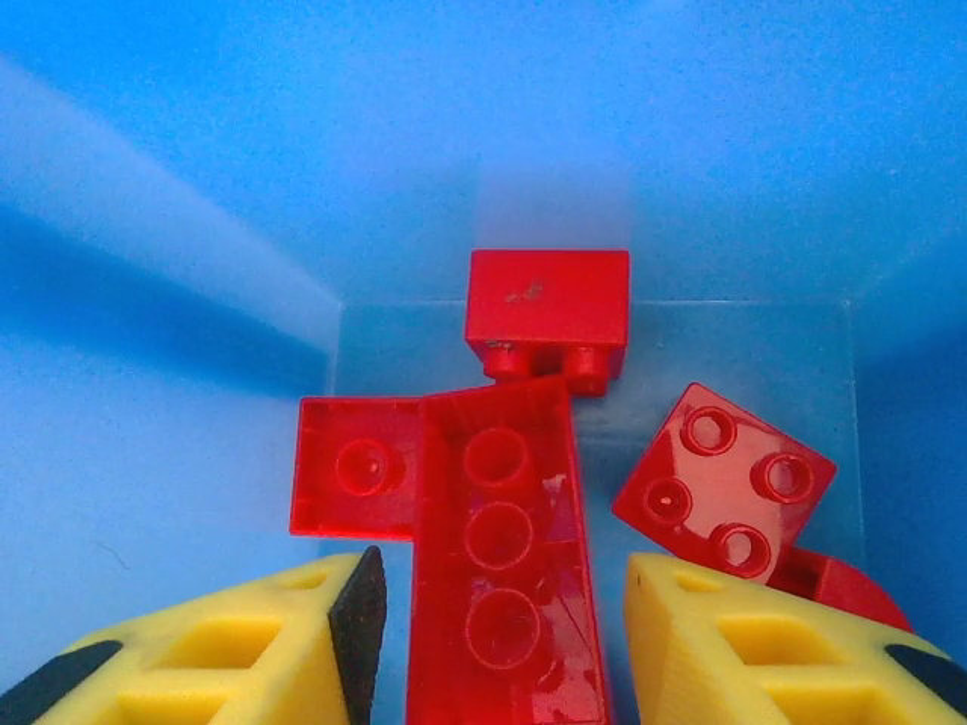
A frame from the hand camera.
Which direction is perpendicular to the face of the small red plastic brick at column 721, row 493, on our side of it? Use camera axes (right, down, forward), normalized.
[-0.23, -0.23, -0.95]
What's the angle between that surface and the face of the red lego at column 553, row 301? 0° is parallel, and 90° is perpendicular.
8 deg
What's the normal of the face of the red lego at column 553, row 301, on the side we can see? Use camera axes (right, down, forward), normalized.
[-0.18, -0.11, -0.98]
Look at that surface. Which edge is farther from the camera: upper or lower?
upper
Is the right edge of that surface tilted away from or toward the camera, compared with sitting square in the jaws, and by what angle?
9 deg toward
